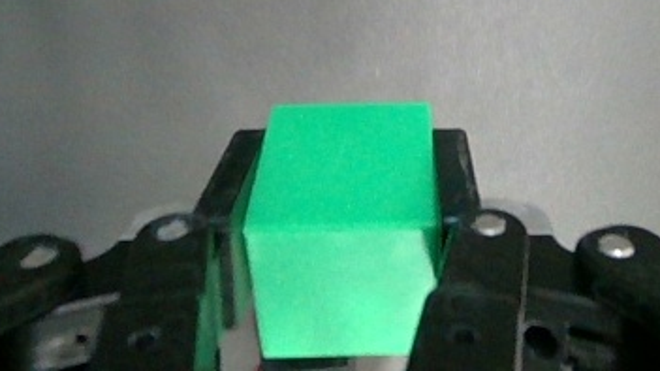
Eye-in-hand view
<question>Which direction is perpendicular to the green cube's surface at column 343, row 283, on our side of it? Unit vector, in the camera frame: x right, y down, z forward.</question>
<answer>x=-0.04, y=0.66, z=-0.75</answer>
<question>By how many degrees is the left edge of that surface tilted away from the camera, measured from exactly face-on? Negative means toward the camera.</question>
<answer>2</answer>
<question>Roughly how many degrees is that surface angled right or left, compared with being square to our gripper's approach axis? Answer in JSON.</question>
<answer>{"direction": "right", "degrees": 2}</answer>
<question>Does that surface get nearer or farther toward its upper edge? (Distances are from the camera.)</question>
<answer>nearer</answer>
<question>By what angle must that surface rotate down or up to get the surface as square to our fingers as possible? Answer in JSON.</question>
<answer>{"turn": "up", "degrees": 17}</answer>
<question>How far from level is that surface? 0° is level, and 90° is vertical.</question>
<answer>7 deg</answer>
